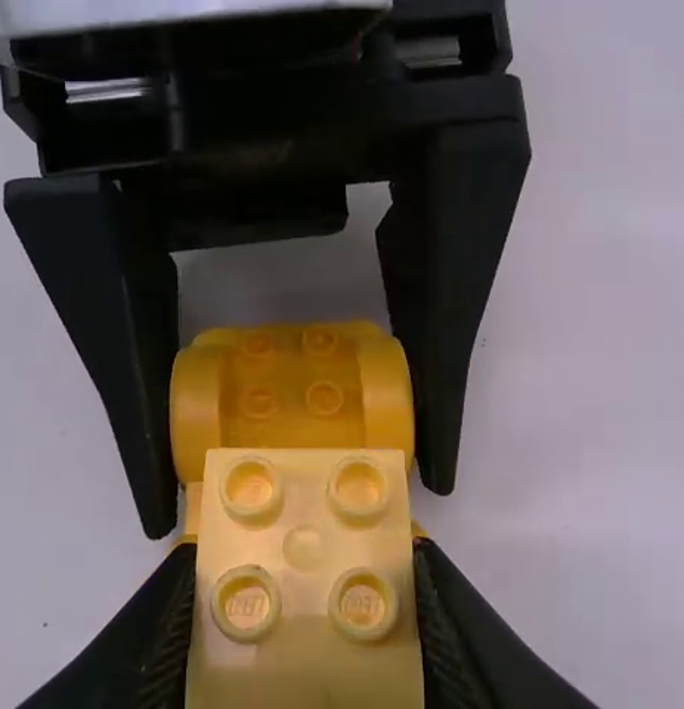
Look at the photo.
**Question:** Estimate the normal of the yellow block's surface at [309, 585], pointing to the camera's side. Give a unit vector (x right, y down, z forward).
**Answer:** (0.05, -0.42, -0.90)

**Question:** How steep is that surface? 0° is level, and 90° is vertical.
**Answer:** 3°

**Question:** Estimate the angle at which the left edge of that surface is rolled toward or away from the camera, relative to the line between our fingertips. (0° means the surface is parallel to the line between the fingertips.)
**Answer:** 0°

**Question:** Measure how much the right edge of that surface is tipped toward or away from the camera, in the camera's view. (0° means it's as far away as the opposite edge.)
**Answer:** 0°

